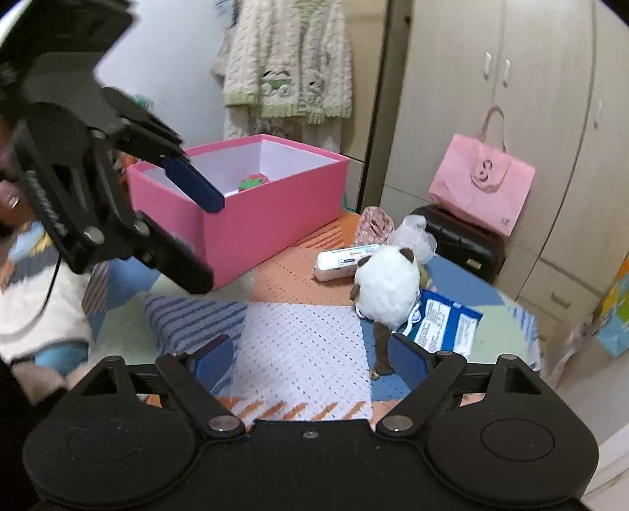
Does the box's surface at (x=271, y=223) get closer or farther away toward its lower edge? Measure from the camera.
Farther away
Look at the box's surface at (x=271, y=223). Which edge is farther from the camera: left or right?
The right edge
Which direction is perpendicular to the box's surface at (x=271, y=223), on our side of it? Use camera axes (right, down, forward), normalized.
(0.80, 0.42, -0.43)
